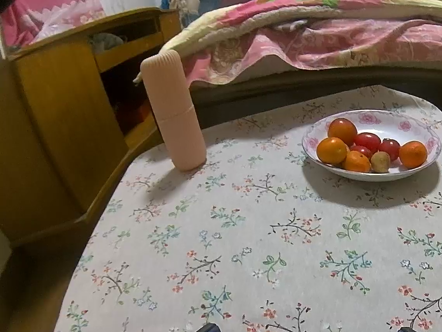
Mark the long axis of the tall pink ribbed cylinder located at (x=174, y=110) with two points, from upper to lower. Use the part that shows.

(x=158, y=53) and (x=193, y=168)

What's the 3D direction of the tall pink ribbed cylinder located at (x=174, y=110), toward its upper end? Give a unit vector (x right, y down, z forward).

(-0.26, -0.84, -0.48)

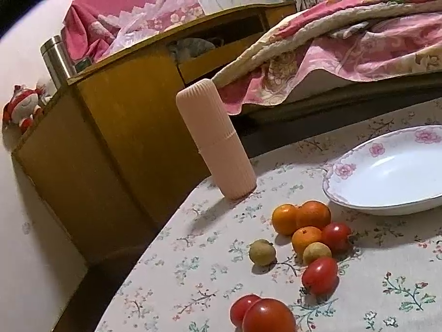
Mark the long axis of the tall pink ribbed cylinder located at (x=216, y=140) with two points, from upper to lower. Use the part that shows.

(x=190, y=85) and (x=244, y=195)

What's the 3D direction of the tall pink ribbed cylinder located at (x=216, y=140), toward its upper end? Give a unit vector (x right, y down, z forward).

(-0.46, -0.84, -0.27)

